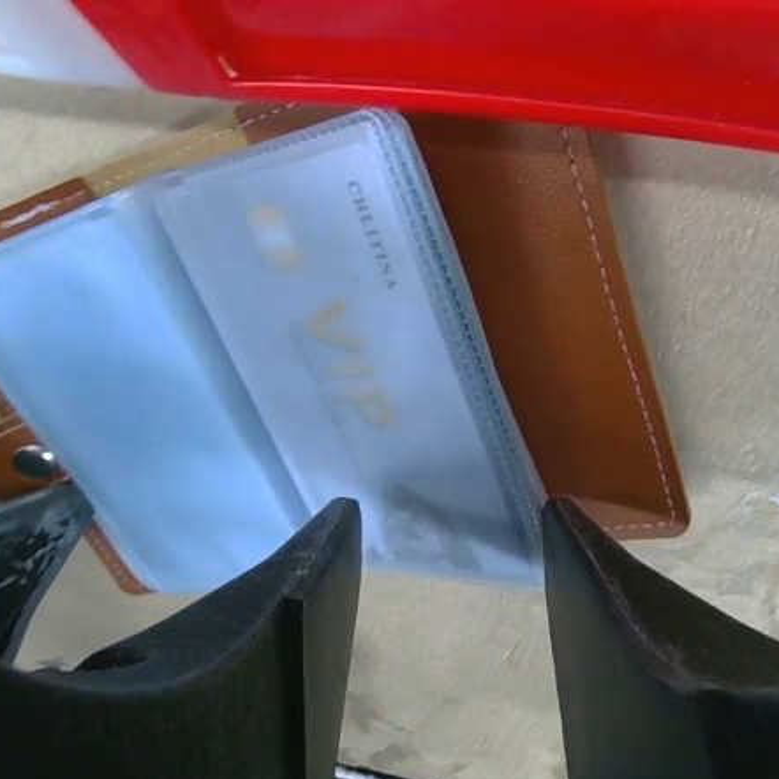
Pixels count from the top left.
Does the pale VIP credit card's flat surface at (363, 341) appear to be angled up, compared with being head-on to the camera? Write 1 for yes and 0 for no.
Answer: 0
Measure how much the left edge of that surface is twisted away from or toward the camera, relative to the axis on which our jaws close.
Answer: away by 16 degrees
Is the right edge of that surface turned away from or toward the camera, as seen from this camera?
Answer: toward
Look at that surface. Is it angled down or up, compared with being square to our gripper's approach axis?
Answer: up
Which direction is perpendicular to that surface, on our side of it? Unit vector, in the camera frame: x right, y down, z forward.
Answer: (-0.34, 0.47, -0.81)
